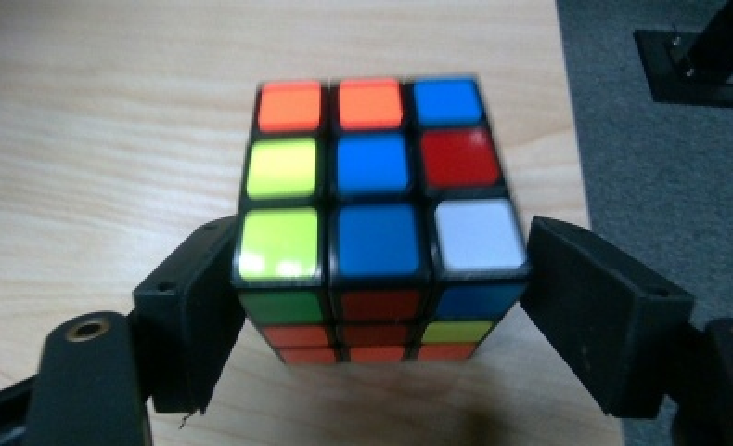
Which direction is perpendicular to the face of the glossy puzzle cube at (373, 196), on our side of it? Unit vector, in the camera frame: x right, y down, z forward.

(-0.01, -0.46, -0.89)

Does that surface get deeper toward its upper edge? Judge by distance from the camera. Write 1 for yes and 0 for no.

1

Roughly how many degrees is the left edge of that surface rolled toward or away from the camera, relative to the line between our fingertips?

4° away

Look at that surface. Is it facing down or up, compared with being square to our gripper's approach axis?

up

